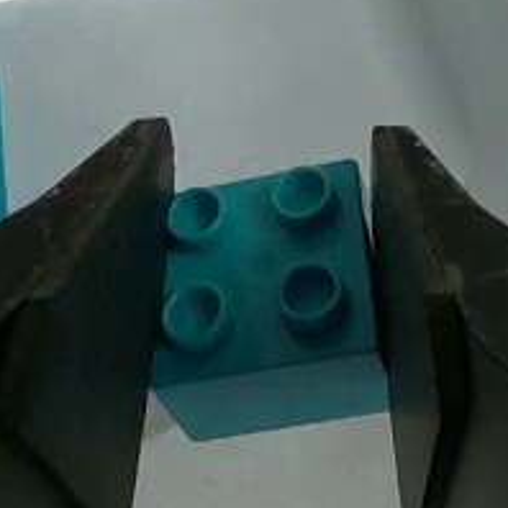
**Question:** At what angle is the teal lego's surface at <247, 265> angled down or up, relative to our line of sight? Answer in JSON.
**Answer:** {"direction": "up", "degrees": 25}

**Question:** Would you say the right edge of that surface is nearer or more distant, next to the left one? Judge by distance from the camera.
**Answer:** Nearer.

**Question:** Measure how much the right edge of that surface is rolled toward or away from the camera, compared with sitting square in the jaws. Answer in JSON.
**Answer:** {"direction": "toward", "degrees": 7}

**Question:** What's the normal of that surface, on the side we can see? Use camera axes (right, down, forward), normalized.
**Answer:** x=-0.20, y=-0.42, z=-0.88

